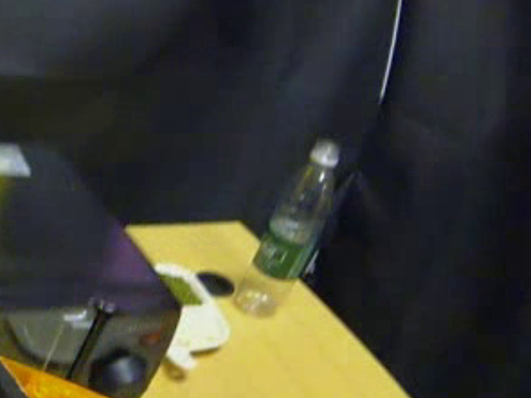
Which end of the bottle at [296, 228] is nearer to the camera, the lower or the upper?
upper
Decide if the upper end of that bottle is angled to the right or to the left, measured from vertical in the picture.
right
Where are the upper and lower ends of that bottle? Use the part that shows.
[332, 141] and [252, 312]
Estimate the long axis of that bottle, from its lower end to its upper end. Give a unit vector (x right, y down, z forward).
[0.36, -0.91, -0.19]
